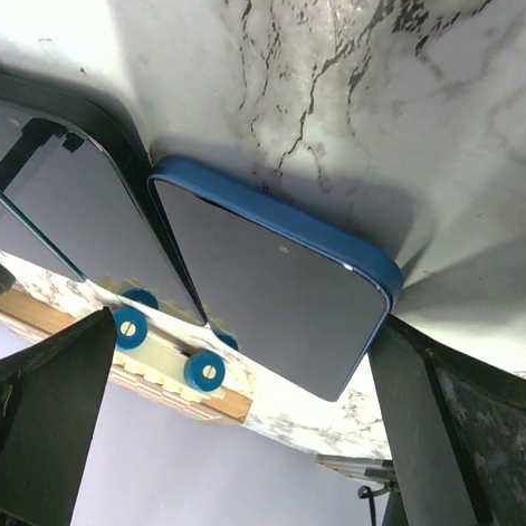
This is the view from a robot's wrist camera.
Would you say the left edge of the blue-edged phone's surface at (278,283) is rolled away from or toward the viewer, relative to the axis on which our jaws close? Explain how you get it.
Normal (right, down, forward): (-0.43, 0.81, -0.41)
Line between the fingertips: (1.00, -0.01, 0.01)
Result: away from the viewer
